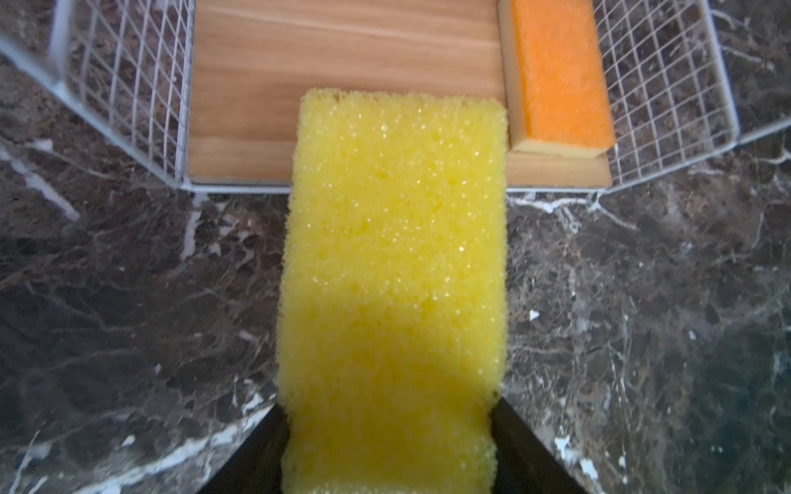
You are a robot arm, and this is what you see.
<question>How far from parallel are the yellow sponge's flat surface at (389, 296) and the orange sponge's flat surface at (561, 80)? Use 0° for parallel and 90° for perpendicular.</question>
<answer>11°.</answer>
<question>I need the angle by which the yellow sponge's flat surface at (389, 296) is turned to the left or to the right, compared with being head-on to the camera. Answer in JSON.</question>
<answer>{"direction": "right", "degrees": 3}</answer>
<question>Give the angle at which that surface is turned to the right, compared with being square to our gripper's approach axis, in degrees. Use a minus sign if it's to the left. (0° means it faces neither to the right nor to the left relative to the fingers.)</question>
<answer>2</answer>
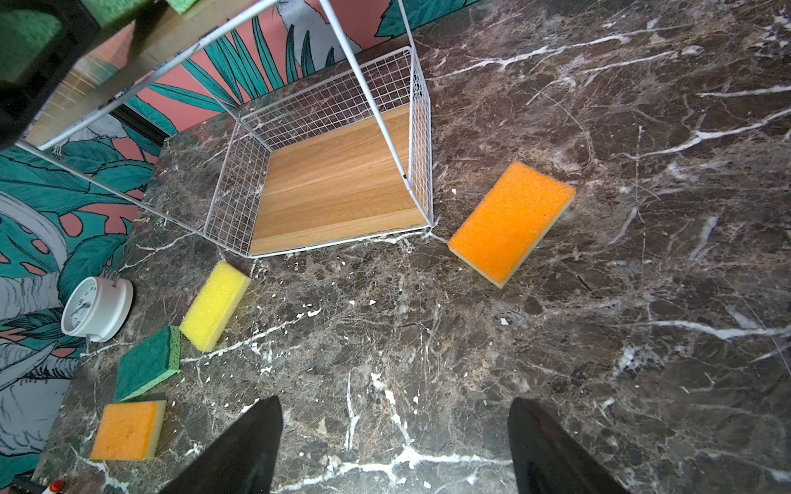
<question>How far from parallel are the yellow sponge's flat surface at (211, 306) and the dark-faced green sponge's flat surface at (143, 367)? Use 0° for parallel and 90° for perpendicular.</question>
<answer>2°.</answer>
